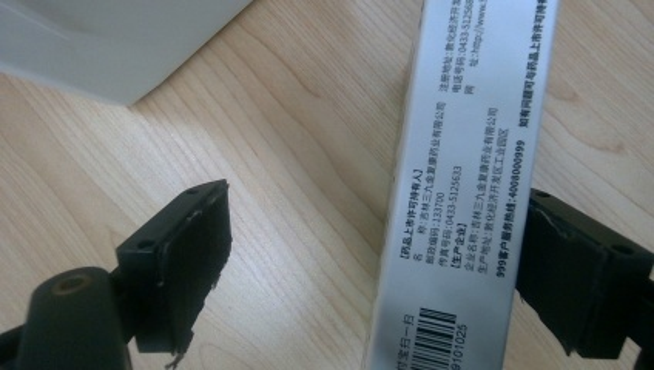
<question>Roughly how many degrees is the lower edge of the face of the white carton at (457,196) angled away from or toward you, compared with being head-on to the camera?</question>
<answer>1 degree toward</answer>
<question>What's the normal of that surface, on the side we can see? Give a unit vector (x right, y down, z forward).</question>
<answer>[-0.17, -0.04, -0.98]</answer>
